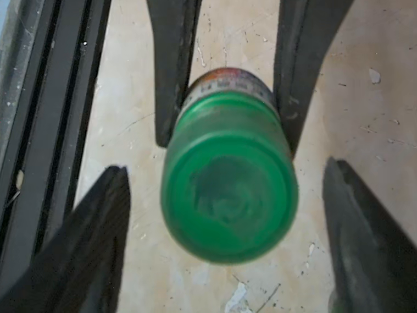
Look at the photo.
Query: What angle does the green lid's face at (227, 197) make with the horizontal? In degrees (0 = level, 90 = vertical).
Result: 30°
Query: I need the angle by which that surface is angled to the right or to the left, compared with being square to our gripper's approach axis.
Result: right by 1°
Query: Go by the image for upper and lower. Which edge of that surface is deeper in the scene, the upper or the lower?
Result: lower
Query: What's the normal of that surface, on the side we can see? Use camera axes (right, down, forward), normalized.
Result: (-0.03, 0.49, -0.87)
